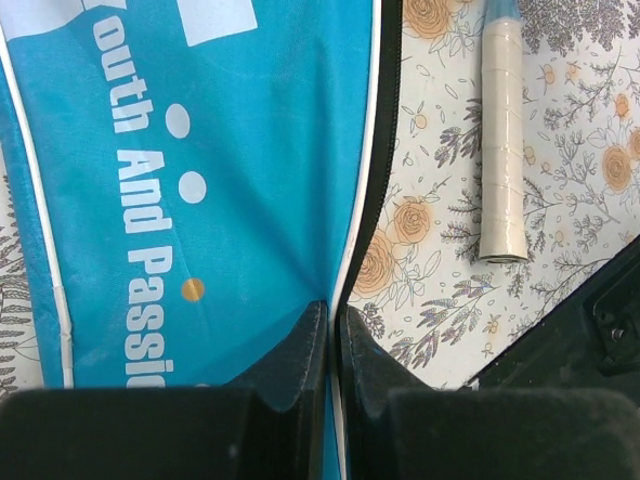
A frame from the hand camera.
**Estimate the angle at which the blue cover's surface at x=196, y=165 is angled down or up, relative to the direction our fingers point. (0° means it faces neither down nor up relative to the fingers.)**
42 deg up

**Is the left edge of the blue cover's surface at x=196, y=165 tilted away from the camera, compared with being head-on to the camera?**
Yes

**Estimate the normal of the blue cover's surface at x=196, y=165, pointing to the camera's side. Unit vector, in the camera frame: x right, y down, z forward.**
(-0.37, 0.09, -0.93)

